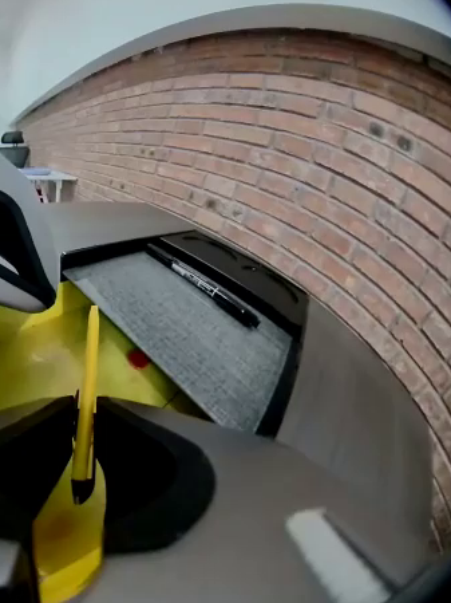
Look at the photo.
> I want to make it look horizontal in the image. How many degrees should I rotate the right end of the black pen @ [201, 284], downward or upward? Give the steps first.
Ends: right [257, 327]; left [148, 247]
Result: Turn it up by 36°.
